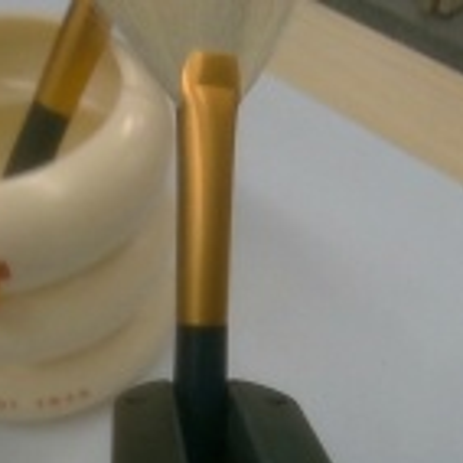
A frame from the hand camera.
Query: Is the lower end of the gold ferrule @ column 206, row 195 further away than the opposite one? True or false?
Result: false
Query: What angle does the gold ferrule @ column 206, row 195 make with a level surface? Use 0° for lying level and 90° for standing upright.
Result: 41 degrees
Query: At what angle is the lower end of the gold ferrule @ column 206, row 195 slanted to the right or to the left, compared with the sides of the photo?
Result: left by 1 degree
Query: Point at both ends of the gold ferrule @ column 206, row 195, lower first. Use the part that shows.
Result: column 204, row 324 and column 208, row 53
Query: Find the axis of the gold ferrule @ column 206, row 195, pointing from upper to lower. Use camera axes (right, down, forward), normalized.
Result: [-0.01, 1.00, -0.09]
